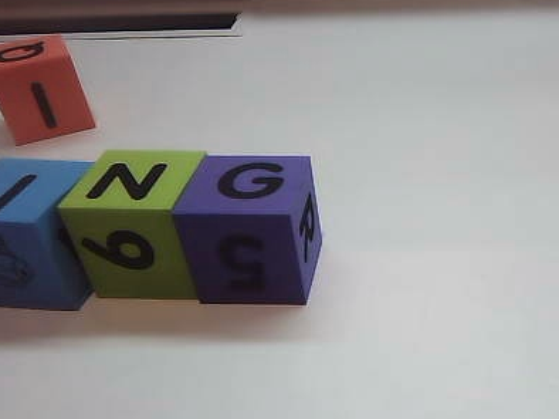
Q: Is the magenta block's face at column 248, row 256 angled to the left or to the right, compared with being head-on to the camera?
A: left
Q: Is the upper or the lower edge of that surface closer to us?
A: upper
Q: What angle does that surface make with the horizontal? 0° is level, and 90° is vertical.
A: 89°
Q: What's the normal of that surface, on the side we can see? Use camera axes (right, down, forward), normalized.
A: (-0.16, 0.56, -0.81)
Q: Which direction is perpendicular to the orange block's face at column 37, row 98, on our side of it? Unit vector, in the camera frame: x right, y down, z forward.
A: (0.31, 0.47, -0.83)
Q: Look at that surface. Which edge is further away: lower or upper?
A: lower
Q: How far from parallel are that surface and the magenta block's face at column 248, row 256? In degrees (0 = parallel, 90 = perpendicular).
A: 28°
